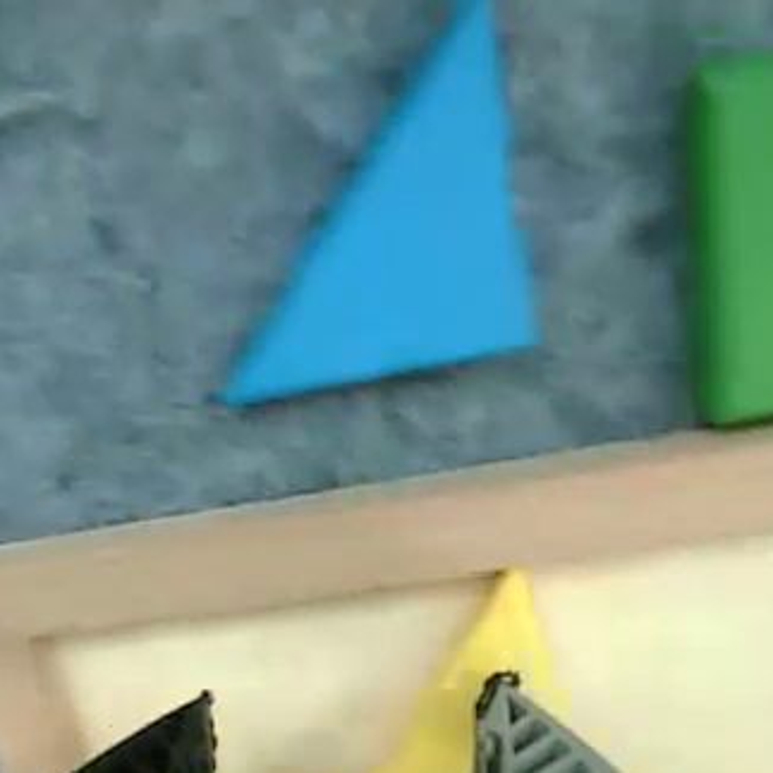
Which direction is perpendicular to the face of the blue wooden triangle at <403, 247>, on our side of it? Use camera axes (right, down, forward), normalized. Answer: (0.05, 0.27, -0.96)
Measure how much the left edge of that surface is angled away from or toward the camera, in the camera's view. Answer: toward by 4°
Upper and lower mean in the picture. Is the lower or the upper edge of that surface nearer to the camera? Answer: upper
